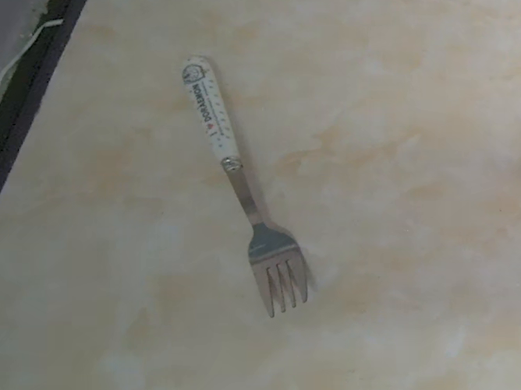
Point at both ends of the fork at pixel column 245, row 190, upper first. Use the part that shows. column 187, row 57 and column 296, row 308
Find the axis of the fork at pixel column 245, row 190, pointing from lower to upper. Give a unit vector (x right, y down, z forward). (-0.28, -0.82, 0.49)
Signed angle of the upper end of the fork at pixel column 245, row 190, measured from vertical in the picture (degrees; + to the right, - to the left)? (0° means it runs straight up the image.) -23
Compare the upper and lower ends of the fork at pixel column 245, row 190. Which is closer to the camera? lower
